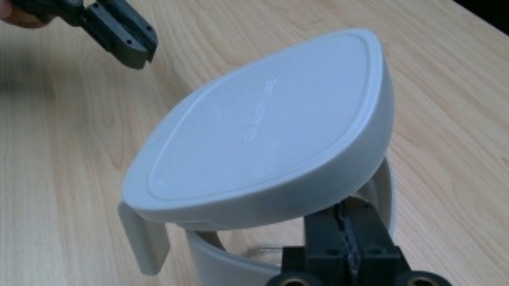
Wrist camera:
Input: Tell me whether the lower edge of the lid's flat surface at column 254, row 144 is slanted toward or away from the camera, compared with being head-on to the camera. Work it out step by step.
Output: Normal (right, down, forward): x=-0.45, y=-0.74, z=-0.50
Result: Toward the camera
